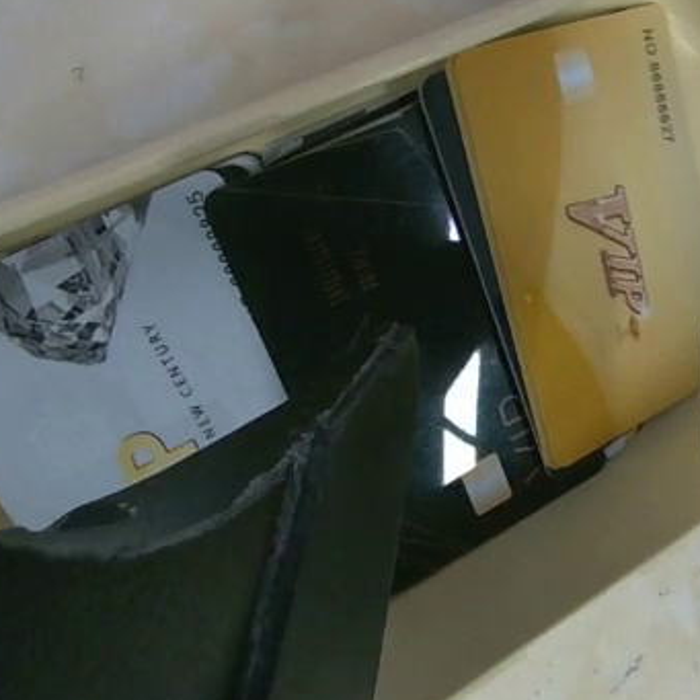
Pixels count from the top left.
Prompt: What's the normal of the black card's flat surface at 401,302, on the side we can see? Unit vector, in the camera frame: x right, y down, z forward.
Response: x=0.20, y=0.24, z=-0.95

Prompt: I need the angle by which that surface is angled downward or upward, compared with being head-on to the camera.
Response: Downward by 12°.

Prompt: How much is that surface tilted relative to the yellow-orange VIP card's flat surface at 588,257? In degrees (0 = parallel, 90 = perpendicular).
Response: 9°.

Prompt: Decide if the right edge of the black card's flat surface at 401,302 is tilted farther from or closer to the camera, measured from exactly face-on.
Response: Farther from the camera.

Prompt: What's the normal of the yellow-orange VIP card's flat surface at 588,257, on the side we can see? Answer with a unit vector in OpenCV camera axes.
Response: x=0.34, y=0.18, z=-0.92

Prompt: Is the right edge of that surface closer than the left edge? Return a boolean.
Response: False

